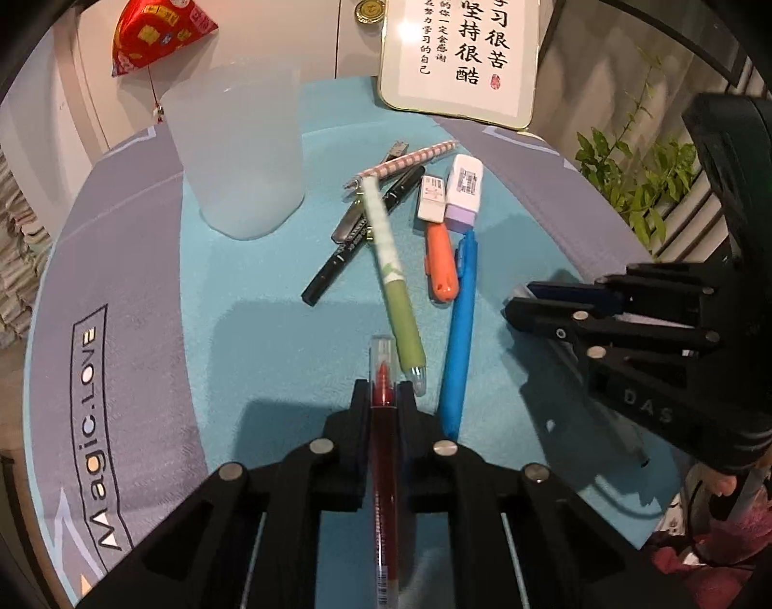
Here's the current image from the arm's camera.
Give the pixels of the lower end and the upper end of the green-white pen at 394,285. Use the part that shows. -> 421,395 and 366,176
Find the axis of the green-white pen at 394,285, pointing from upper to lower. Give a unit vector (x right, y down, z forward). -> [0.21, 0.90, -0.39]
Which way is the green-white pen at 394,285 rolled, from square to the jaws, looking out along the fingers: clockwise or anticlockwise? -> anticlockwise
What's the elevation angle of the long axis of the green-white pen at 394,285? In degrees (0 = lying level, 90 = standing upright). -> 5 degrees
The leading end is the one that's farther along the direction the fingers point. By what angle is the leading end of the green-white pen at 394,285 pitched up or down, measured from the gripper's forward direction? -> up by 53 degrees
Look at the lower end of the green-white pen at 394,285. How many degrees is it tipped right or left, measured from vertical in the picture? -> right by 14 degrees
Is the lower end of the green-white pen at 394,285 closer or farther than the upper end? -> closer
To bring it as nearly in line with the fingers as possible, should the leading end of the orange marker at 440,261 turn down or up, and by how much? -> turn it down by 45 degrees
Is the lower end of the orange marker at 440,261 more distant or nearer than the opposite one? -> nearer
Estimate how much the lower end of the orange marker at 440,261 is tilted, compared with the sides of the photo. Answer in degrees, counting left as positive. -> -8
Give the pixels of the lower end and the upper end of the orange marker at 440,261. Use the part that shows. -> 446,302 and 434,221
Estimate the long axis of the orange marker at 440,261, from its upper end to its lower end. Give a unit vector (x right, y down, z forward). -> [0.00, 0.85, -0.52]
